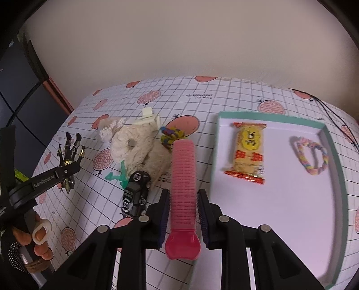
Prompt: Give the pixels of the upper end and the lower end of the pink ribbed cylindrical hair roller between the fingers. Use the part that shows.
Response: [183, 139] and [182, 260]

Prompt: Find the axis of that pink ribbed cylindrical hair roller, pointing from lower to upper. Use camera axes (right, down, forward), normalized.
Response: (0.02, -0.87, 0.49)

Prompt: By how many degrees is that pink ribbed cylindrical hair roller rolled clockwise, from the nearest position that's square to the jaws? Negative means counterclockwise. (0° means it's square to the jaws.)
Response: 1

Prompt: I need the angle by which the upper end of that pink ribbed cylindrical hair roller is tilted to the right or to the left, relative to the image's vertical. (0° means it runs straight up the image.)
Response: 0 deg.

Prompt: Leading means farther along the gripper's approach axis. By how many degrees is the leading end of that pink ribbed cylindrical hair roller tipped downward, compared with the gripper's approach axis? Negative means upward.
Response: -51

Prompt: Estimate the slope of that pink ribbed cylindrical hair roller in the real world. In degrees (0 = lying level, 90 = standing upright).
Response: 8 deg.

